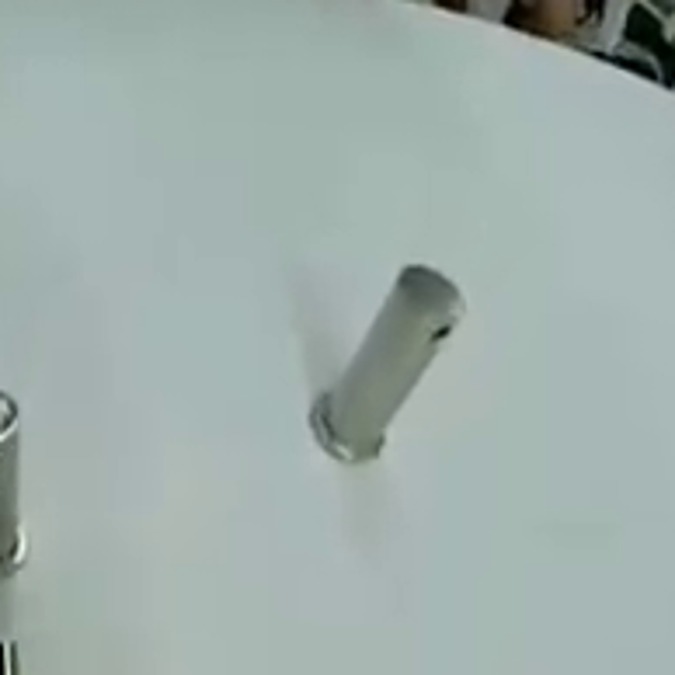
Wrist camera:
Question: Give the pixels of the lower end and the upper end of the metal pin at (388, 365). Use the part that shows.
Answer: (331, 454) and (440, 274)

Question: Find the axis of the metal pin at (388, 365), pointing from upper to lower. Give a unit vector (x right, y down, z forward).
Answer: x=-0.36, y=0.66, z=0.66

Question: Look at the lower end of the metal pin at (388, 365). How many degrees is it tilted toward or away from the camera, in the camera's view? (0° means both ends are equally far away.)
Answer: away from the camera by 42 degrees

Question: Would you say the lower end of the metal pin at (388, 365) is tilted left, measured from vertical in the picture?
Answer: yes

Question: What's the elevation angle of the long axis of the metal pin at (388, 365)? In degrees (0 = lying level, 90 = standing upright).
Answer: 89 degrees

